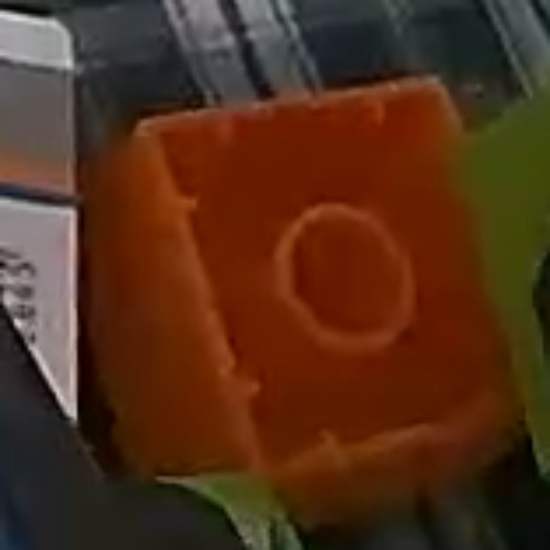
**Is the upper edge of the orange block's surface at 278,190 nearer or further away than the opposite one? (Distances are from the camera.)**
Further away

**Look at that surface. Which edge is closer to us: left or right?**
Left

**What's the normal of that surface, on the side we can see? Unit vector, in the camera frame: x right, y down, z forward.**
(0.47, -0.40, -0.79)

